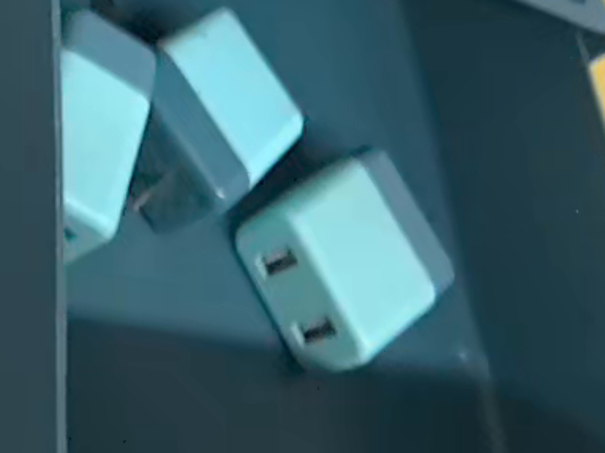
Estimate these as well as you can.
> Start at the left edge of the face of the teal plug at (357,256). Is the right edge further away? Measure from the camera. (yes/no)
Yes
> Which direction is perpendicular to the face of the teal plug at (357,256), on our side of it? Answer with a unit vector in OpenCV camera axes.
x=0.63, y=-0.24, z=-0.74
